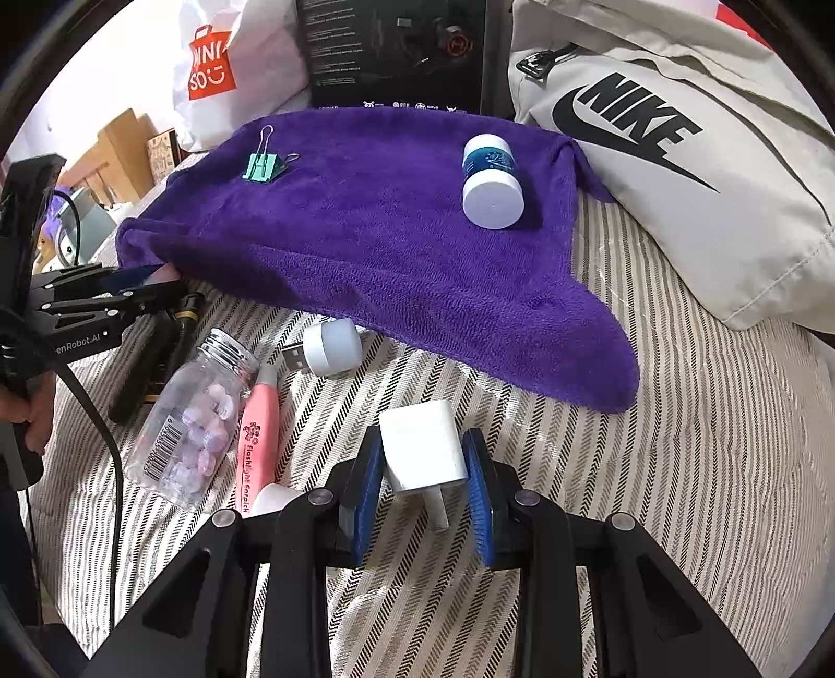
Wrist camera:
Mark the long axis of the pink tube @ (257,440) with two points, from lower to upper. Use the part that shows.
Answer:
(247,517) and (273,365)
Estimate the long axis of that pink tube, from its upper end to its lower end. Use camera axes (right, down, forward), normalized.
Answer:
[-0.01, 0.82, -0.57]
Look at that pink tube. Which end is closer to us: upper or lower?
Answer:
Lower
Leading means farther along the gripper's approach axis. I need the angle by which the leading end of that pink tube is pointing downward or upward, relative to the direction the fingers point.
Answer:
Up by 43 degrees
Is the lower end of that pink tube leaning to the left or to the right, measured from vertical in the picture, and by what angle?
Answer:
Left by 10 degrees
